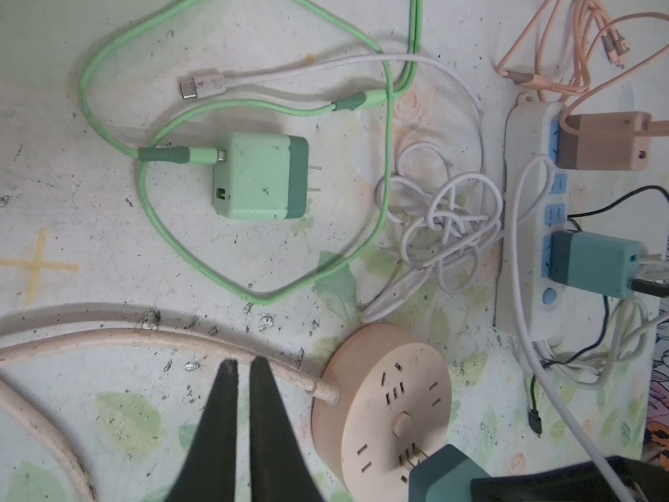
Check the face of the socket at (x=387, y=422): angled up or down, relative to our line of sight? down
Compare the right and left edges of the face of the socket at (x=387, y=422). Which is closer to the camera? left
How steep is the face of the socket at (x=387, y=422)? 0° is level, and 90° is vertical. 1°
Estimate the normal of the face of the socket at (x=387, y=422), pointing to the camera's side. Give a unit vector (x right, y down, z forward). x=0.63, y=0.19, z=-0.75
